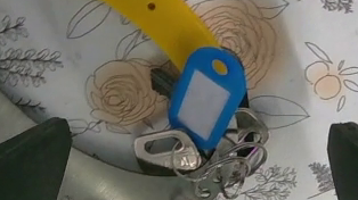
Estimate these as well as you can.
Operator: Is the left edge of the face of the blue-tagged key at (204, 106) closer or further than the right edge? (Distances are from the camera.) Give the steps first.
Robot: Normal (right, down, forward): [-0.55, 0.58, -0.60]
Result: further
